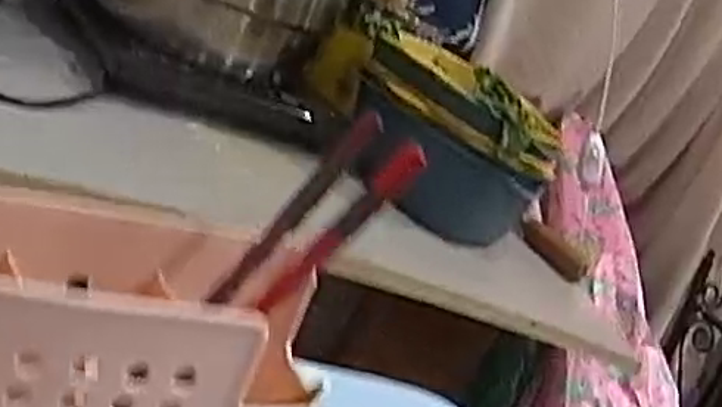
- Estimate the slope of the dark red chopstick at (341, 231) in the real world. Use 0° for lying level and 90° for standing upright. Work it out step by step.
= Ends: right (423, 149); left (255, 311)
Axis, left to right (right, down, forward): x=0.74, y=-0.67, z=0.01
Up: x=0.42, y=-0.86, z=-0.28
Result: 63°
